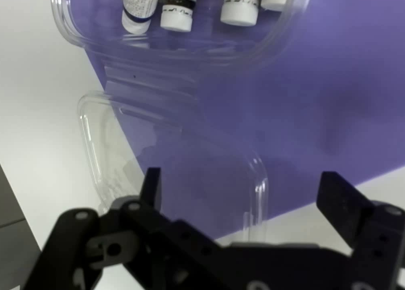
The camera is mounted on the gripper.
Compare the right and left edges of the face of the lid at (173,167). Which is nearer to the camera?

right

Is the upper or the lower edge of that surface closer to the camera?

upper

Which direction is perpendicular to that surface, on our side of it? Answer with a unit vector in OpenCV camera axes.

[-0.55, 0.16, -0.82]

